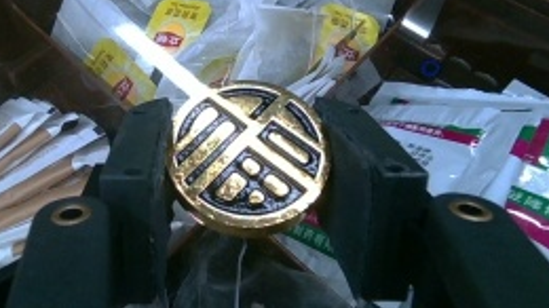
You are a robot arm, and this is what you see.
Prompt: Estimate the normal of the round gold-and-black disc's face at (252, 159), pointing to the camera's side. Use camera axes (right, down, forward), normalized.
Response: x=0.04, y=-0.53, z=-0.85

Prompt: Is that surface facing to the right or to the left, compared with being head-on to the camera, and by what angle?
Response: 0 degrees

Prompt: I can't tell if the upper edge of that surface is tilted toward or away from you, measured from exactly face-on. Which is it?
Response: away from me

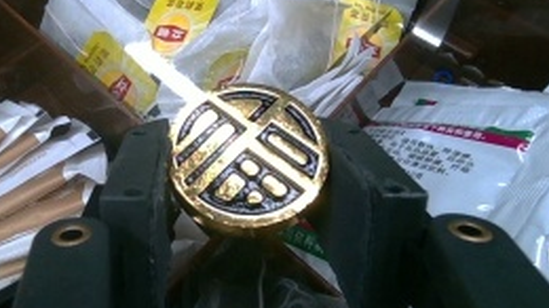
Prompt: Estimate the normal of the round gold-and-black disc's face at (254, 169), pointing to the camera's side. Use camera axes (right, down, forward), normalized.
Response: x=0.04, y=-0.46, z=-0.89

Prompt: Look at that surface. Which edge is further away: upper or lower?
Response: the upper edge

